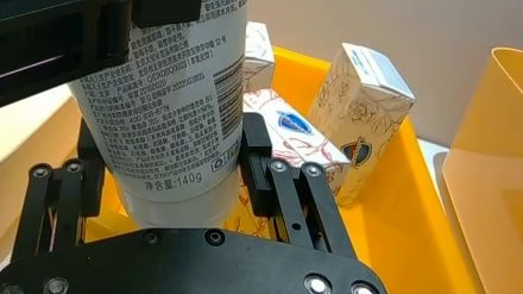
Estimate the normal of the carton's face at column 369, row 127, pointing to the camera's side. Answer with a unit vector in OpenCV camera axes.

(0.00, 0.59, -0.80)

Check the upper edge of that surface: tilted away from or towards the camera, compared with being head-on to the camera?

towards

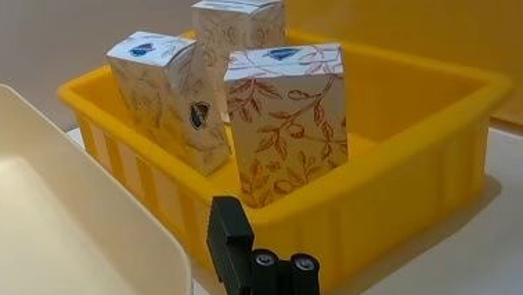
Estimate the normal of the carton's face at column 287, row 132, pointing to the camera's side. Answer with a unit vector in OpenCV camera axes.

(-0.11, 0.58, -0.81)

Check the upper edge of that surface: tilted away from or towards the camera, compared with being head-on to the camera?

towards

